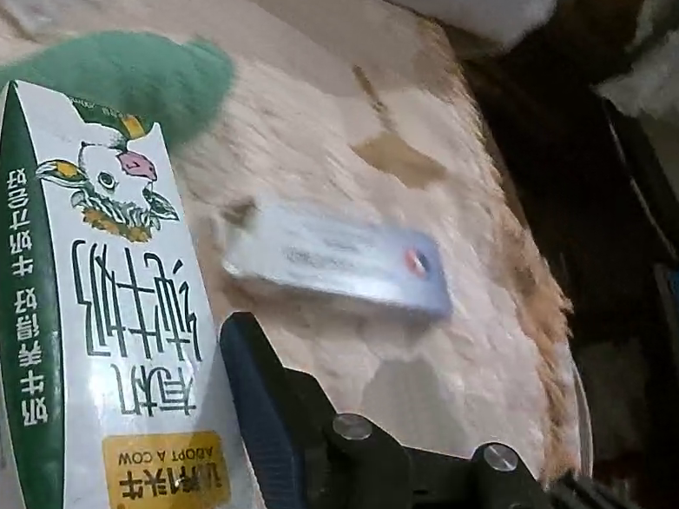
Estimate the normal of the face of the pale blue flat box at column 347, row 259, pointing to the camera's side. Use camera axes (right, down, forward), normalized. [0.55, -0.48, -0.69]
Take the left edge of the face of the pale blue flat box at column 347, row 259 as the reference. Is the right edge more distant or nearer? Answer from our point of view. More distant.
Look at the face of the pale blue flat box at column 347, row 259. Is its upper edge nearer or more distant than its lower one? More distant.
